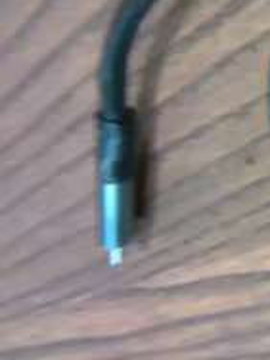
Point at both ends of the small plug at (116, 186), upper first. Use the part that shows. (115, 111) and (117, 264)
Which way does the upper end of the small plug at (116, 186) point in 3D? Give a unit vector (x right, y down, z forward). [-0.06, -0.85, -0.53]
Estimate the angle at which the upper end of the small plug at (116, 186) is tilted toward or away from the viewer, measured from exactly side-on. Toward by 33 degrees
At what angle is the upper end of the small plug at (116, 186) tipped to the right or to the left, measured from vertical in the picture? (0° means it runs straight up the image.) Left by 1 degree
